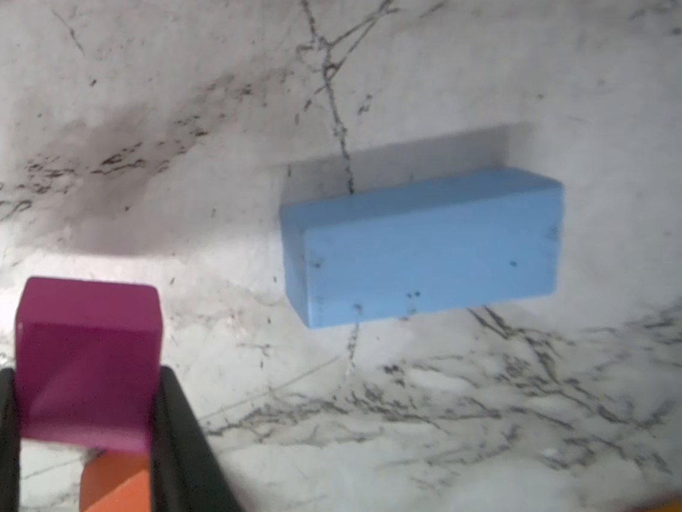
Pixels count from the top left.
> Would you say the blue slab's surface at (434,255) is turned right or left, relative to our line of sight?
Right.
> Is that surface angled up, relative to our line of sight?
No.
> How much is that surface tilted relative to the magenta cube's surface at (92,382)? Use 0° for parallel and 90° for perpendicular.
3°.
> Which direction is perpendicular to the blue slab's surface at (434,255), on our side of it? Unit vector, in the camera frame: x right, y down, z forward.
x=0.44, y=0.45, z=-0.77
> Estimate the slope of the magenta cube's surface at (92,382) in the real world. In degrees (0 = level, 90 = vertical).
2°.
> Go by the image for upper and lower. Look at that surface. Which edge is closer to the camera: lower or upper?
Upper.
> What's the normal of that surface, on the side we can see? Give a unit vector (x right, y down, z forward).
x=0.45, y=0.41, z=-0.80
